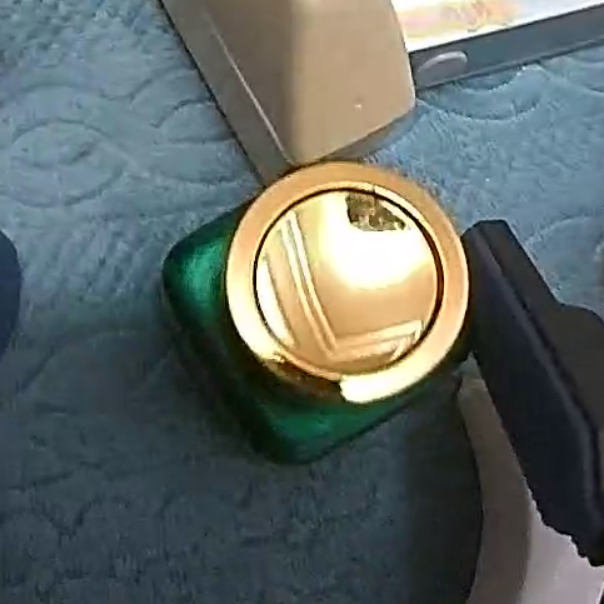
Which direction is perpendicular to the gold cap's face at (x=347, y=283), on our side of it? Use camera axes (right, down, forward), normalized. (0.19, -0.25, -0.95)
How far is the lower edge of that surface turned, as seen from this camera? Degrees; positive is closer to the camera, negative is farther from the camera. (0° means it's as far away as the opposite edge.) 16
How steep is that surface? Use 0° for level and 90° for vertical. 5 degrees
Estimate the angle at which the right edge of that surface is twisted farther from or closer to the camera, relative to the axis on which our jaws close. 7 degrees farther from the camera
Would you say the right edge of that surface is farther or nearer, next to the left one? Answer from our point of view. farther
